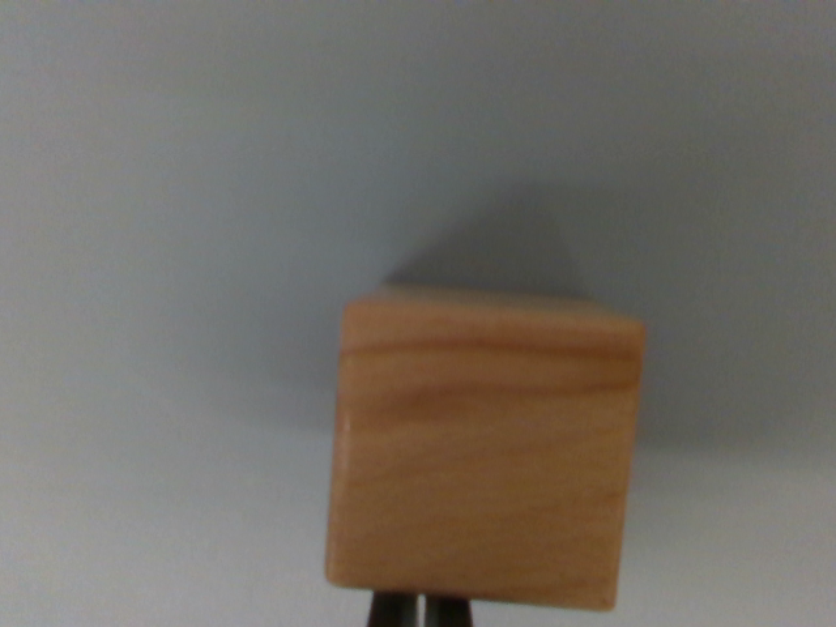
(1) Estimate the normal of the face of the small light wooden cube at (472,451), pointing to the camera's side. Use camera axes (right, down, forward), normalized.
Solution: x=-0.05, y=0.06, z=-1.00
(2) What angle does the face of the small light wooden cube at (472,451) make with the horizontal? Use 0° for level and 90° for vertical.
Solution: 3 deg
